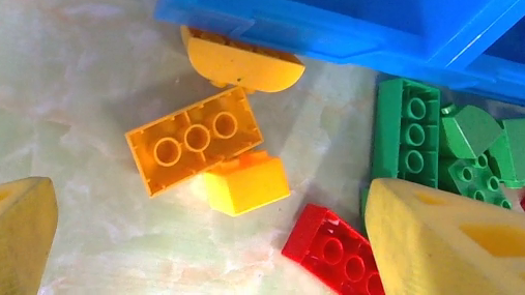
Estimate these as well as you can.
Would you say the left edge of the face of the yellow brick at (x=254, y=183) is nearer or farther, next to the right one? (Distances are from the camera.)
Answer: Nearer.
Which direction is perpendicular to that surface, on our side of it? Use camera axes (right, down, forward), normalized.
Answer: [0.44, -0.04, -0.90]
